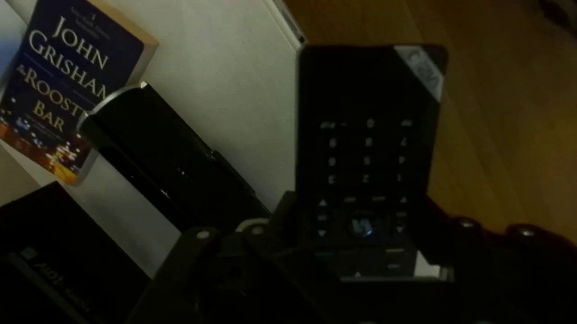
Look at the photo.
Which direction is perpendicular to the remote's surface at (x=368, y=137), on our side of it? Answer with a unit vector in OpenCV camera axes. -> (-0.01, 0.33, -0.94)
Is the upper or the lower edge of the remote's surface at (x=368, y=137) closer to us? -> The upper edge.
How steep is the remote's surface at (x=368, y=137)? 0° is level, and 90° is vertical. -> 9°.
